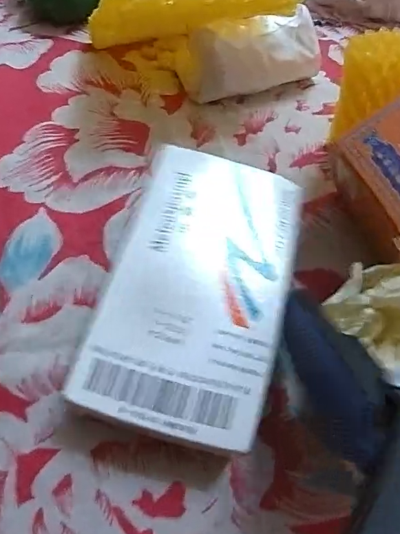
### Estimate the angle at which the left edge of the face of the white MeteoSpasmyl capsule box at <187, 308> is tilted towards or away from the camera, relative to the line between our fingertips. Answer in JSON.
{"direction": "away", "degrees": 2}

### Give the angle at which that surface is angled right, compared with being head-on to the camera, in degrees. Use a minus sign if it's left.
5

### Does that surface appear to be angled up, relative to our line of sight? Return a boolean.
True

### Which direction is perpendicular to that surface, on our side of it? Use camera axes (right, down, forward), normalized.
[0.11, -0.41, -0.91]

